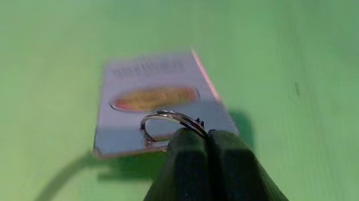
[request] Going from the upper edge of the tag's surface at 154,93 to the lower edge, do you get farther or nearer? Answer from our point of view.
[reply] nearer
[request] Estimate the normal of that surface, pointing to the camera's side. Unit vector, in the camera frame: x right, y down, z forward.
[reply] [0.00, -0.59, -0.81]
